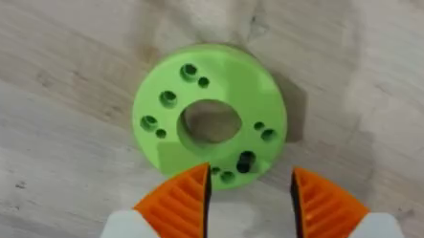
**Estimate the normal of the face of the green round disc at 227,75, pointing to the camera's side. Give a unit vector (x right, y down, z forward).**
x=-0.07, y=0.40, z=-0.91

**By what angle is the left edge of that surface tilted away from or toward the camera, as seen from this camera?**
2 deg away from the camera

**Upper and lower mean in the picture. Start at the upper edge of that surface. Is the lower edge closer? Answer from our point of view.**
no

